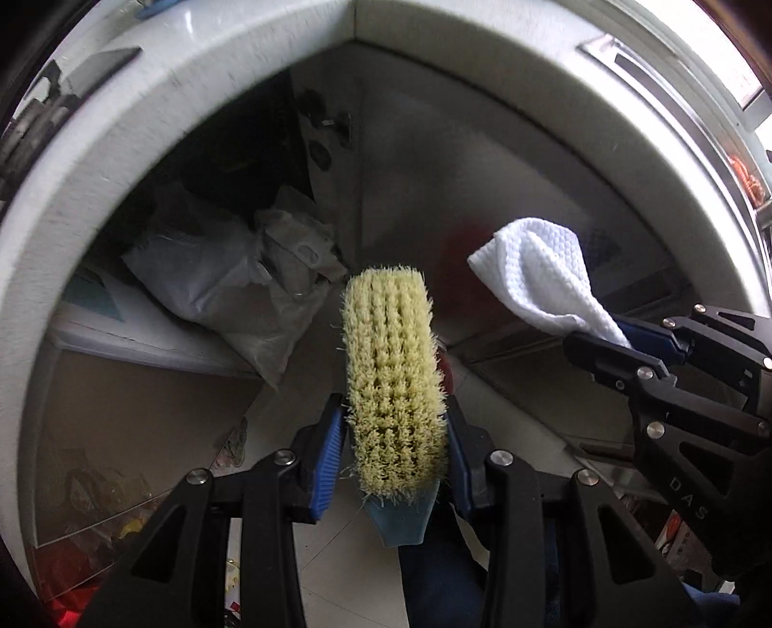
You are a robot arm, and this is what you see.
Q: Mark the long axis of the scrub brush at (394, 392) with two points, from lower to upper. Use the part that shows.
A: (404, 515) and (384, 267)
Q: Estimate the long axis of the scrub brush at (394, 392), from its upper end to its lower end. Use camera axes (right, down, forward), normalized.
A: (0.07, 0.87, -0.48)
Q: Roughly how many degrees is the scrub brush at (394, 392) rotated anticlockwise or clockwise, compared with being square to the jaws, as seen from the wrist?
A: 6° anticlockwise.
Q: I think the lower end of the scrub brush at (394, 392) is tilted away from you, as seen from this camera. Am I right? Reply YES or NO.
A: NO
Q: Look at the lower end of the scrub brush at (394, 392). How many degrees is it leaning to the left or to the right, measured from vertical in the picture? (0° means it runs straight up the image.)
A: 5° right.
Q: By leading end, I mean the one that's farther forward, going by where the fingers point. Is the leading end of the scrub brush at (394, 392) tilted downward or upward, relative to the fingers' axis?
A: Up.
